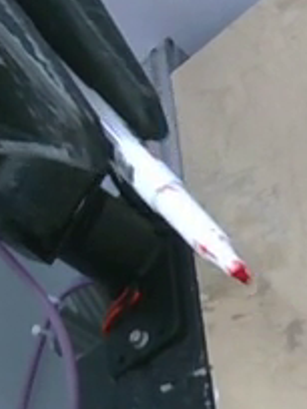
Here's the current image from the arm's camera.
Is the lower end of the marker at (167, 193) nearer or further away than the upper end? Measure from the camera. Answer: nearer
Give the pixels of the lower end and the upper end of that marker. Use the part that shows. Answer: (245, 283) and (80, 94)
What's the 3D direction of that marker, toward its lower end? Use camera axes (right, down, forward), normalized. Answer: [0.53, 0.65, -0.55]
